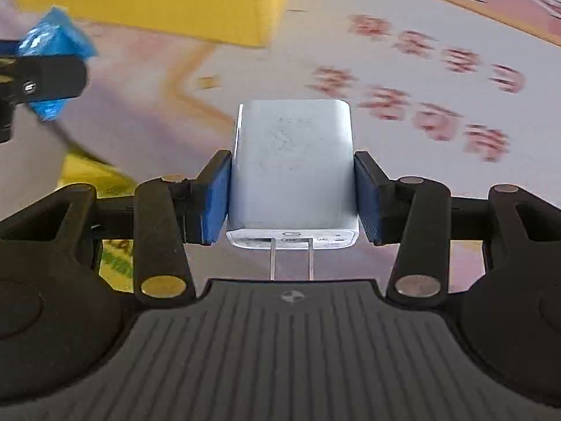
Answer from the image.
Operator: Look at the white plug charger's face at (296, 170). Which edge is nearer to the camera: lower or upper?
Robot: Lower
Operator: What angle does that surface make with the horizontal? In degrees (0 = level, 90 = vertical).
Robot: 3°
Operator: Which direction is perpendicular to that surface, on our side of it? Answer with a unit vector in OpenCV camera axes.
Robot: x=-0.02, y=-0.35, z=-0.94
